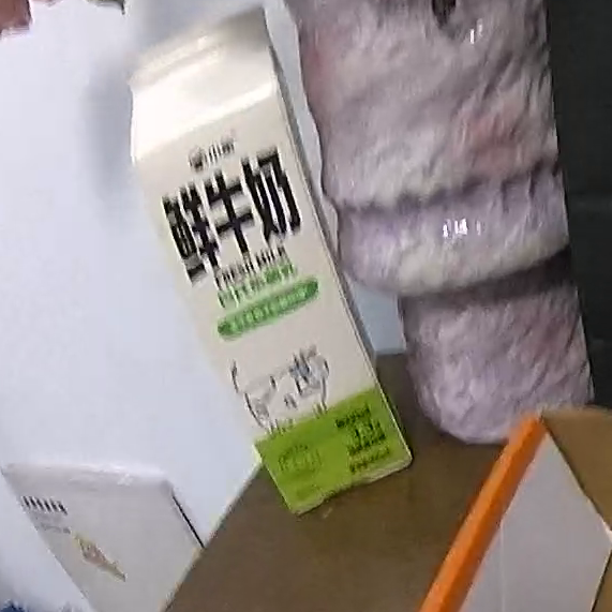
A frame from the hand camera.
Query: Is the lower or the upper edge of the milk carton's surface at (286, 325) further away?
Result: Lower.
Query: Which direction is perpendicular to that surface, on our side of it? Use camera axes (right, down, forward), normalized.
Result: (0.02, 0.36, -0.93)
